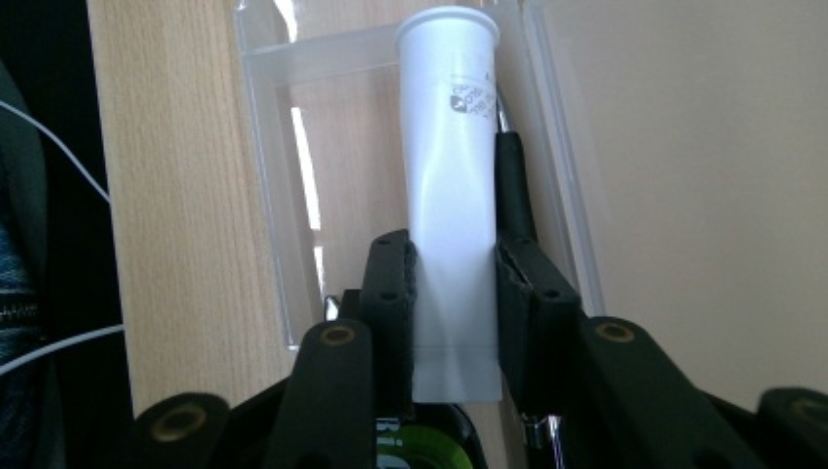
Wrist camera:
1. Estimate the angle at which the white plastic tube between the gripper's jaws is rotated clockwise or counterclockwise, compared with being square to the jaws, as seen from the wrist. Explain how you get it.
Ends: upper (444,7); lower (457,402)
Axis, lower to upper (right, down, forward): (-0.03, -1.00, 0.09)
Fingers: (-0.01, -0.29, 0.96)
Result: CCW by 2°
